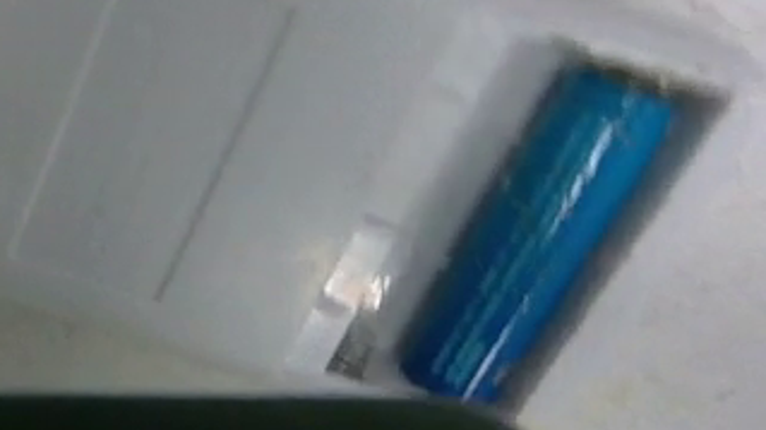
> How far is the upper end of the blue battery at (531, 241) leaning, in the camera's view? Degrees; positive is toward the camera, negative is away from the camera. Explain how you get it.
Ends: upper (628, 75); lower (439, 397)
Axis, lower to upper (right, down, forward): (0.42, -0.88, -0.23)
Result: 12
